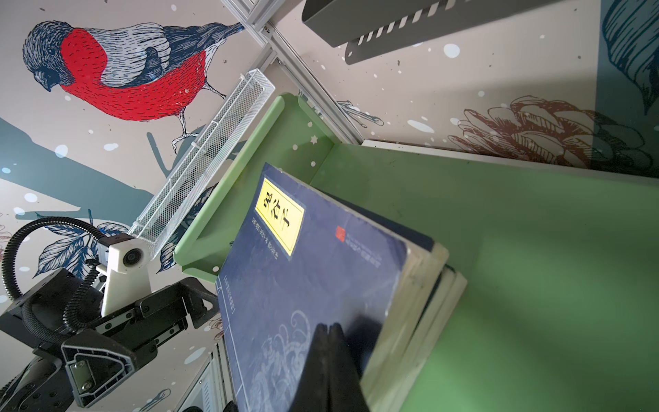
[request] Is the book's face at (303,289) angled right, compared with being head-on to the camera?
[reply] No
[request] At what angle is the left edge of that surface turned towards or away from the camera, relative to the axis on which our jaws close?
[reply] 49° away
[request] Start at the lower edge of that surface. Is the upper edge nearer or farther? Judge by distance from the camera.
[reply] Farther
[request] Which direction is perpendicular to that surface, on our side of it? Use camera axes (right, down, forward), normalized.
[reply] [-0.75, -0.30, -0.59]
